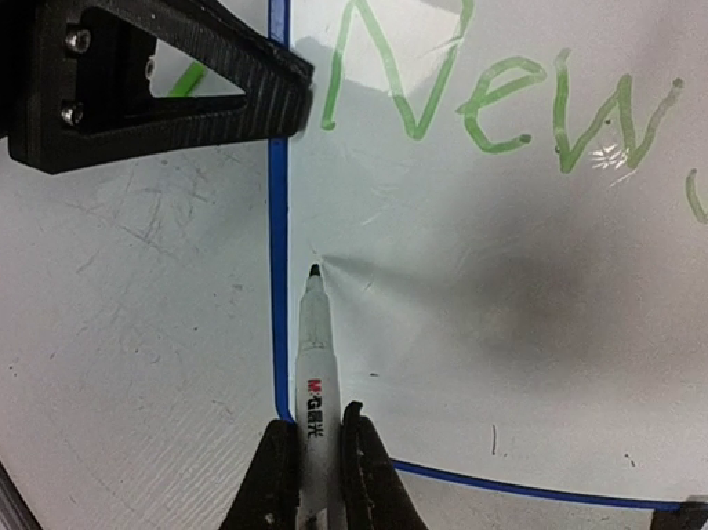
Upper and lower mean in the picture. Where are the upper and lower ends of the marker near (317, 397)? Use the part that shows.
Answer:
(313, 265) and (321, 529)
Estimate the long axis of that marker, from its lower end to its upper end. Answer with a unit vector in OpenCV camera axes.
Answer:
x=-0.09, y=-0.55, z=0.83
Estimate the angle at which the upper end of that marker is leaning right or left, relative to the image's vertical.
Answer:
2° left.
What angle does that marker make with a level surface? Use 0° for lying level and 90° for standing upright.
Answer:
32°.
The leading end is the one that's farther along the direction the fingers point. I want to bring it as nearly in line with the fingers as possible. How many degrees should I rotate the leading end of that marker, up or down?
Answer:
Turn it 1° up.
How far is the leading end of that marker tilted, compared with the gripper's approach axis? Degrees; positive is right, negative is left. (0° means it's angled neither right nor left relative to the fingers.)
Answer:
-1
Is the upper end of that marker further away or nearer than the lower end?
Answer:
Further away.
